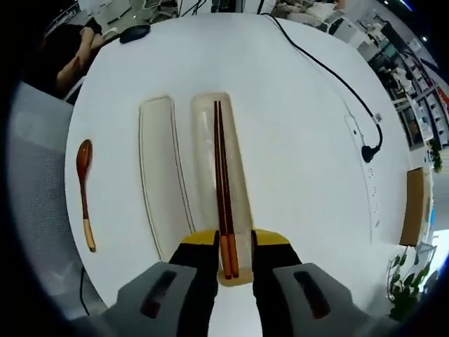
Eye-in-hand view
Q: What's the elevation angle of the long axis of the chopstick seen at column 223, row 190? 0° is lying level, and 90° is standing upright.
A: 1°
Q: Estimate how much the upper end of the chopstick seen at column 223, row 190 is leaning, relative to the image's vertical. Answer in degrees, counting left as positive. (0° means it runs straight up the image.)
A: 5
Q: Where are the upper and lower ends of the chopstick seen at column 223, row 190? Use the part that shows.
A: column 216, row 101 and column 232, row 278
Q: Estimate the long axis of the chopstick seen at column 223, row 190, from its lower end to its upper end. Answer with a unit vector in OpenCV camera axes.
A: (-0.08, -0.97, 0.21)
